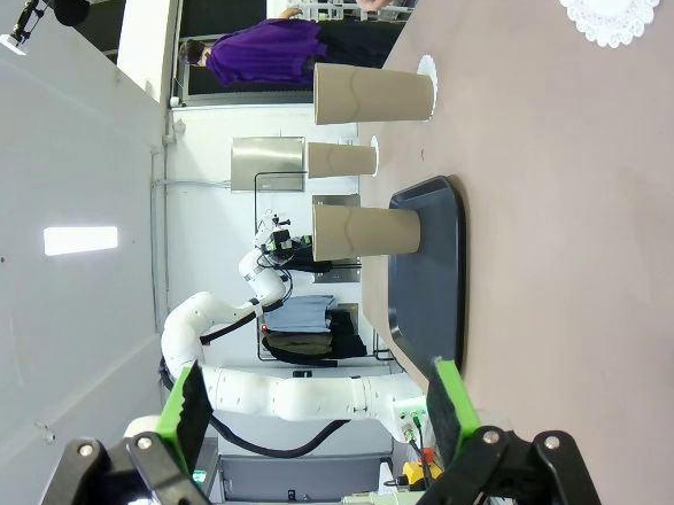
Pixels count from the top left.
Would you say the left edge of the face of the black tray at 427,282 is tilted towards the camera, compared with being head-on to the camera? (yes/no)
no
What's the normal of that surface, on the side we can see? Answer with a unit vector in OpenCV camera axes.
x=-0.99, y=0.02, z=-0.10
